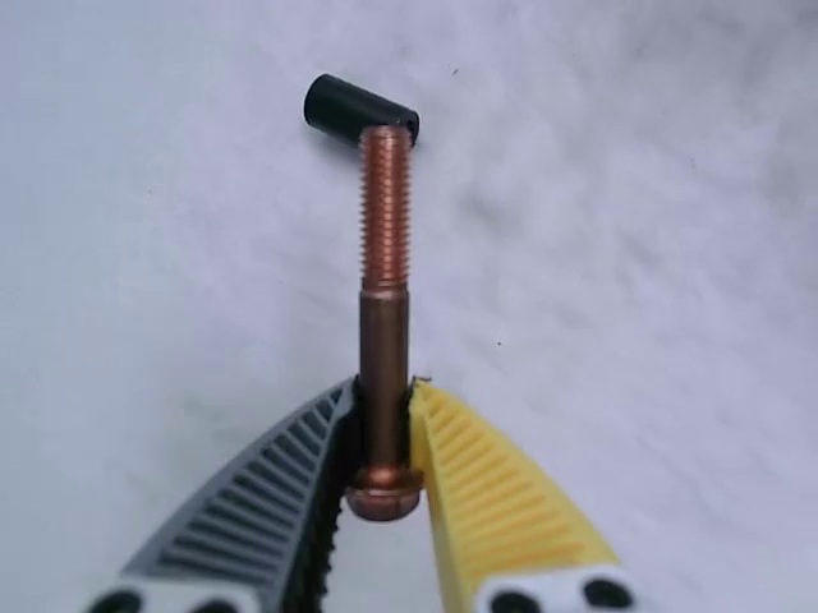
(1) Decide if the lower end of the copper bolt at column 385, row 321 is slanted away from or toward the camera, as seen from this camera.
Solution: away
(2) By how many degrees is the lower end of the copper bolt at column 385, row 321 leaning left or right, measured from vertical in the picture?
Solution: 0°
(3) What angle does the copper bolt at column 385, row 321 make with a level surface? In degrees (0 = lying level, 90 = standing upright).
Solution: 9°
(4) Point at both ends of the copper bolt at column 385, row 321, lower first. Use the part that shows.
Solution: column 384, row 520 and column 386, row 125
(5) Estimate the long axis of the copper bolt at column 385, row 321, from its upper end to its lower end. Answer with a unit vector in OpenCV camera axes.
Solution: (-0.01, 0.99, 0.16)
